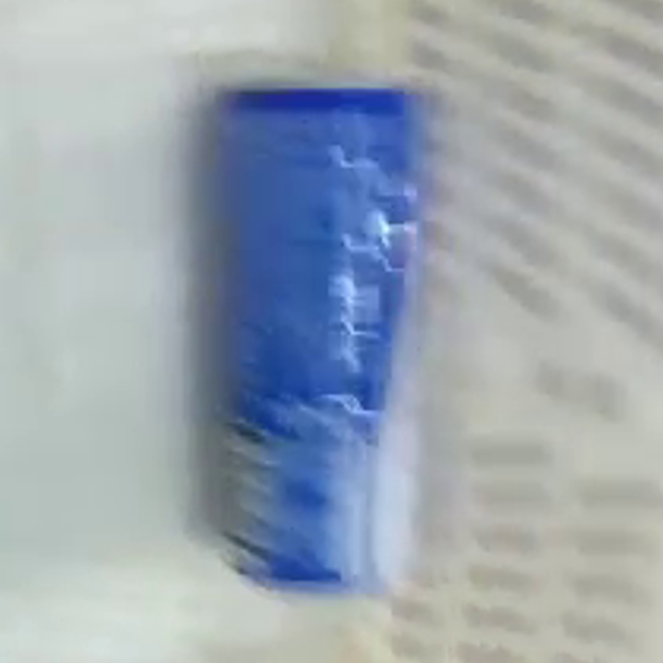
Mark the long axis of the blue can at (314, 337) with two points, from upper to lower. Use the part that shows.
(309, 85) and (305, 590)

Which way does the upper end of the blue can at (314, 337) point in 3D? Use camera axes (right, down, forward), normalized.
(0.03, -0.98, -0.19)

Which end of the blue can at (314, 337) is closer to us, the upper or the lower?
Upper.

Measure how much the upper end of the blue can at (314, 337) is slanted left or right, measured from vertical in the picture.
0°.

